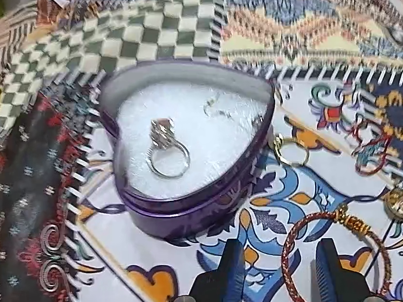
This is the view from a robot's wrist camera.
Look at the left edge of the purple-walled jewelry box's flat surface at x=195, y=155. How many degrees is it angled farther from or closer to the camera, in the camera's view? Farther from the camera by 1 degree
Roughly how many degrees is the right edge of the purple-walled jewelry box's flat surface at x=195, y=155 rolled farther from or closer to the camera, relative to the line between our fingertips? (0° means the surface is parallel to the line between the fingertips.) Farther from the camera by 12 degrees
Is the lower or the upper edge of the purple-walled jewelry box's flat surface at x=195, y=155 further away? The upper edge
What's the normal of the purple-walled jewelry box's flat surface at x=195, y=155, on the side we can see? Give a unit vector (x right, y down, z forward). x=0.00, y=-0.66, z=-0.75
